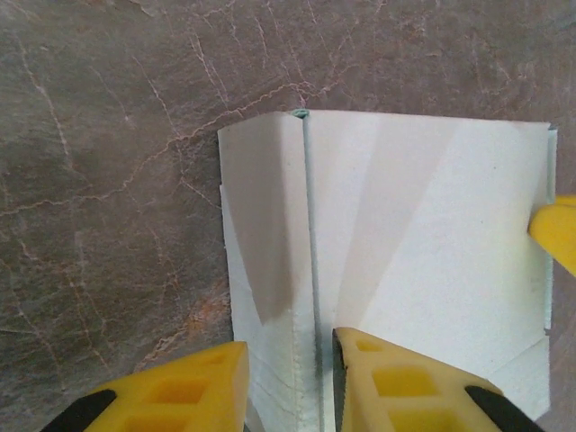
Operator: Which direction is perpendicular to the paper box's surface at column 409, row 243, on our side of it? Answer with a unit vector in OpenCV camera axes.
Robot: (0.56, 0.07, -0.82)
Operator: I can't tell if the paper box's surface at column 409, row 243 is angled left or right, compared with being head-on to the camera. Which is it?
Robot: right
